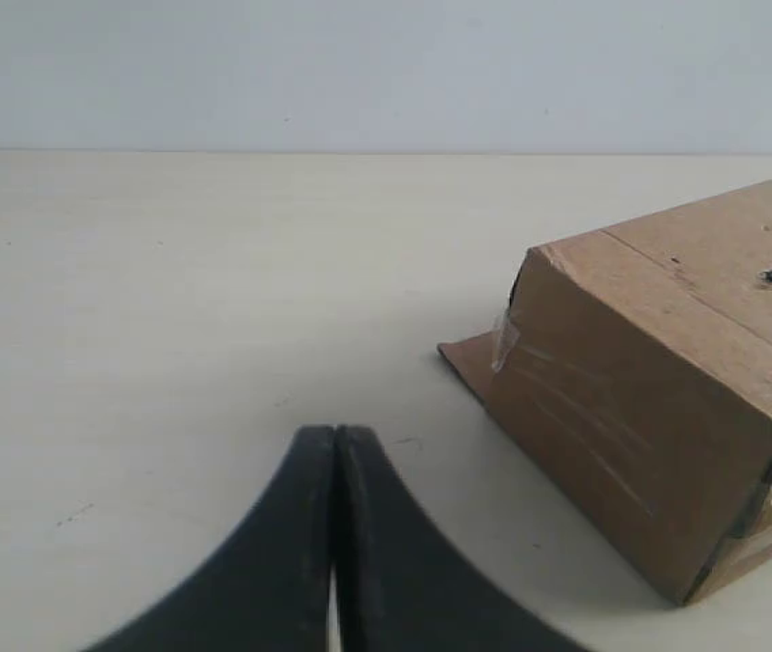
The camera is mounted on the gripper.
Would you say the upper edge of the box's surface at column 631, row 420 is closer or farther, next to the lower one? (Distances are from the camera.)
Closer.
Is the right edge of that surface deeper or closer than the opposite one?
Closer.
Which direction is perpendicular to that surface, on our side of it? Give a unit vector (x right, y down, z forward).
[-0.84, 0.23, -0.49]
